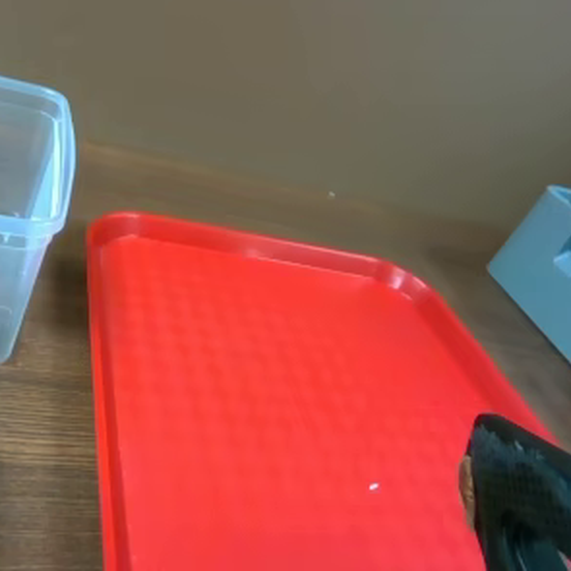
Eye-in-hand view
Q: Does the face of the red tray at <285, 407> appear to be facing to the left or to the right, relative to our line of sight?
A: Right
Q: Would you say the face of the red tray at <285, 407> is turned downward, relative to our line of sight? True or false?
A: False
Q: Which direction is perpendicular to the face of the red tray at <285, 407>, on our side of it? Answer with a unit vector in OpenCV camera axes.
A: [0.37, -0.79, -0.49]
